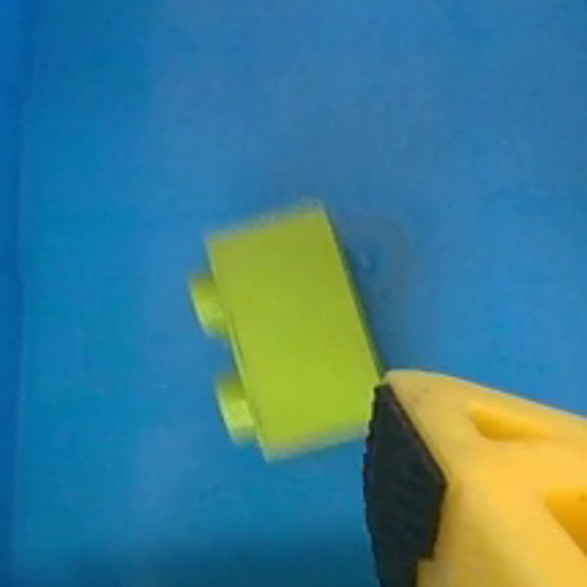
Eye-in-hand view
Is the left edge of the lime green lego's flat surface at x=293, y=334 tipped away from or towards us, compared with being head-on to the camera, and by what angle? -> 5 degrees away
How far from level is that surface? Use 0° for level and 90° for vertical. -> 1 degree
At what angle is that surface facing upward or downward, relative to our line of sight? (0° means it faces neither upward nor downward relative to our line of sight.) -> 6 degrees up
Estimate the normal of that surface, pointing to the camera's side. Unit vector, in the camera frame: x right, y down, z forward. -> x=-0.08, y=-0.14, z=-0.99
